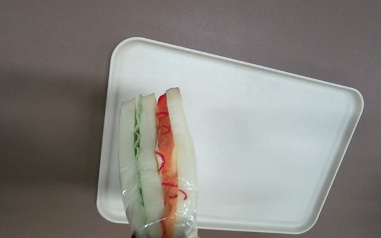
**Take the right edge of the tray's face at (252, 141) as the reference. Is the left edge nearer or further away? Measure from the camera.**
Nearer

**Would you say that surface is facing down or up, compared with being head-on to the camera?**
Down

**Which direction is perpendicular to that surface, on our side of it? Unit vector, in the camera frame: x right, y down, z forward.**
(0.16, 0.21, -0.96)

